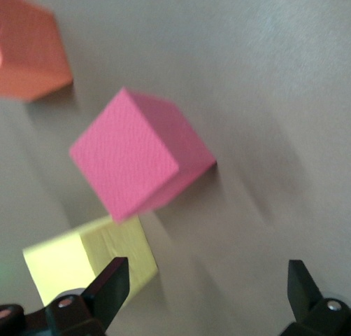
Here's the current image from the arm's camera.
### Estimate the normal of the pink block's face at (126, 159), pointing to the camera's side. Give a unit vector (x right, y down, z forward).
(-0.46, 0.10, -0.88)

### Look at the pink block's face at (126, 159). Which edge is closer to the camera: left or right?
Right.

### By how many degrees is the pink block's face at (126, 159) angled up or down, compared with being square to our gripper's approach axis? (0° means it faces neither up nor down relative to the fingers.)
1 deg down.

